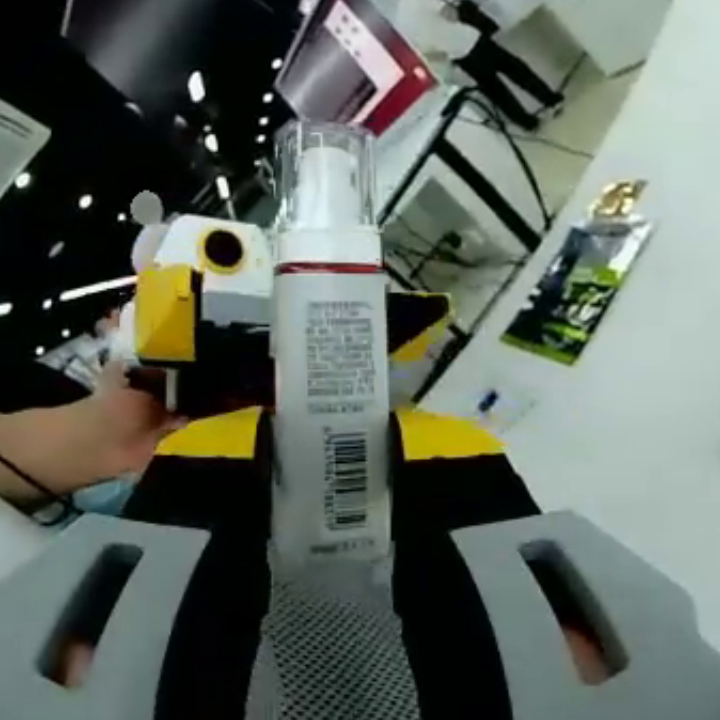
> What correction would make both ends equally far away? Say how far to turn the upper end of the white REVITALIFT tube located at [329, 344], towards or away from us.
Turn it away from us by 2 degrees
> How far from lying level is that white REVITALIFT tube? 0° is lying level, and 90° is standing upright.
41 degrees
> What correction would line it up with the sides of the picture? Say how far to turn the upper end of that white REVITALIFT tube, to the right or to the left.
Turn it right by 1 degree
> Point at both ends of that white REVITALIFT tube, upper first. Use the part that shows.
[324, 122] and [333, 563]
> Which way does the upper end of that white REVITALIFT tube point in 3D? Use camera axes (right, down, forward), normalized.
[-0.03, -1.00, -0.06]
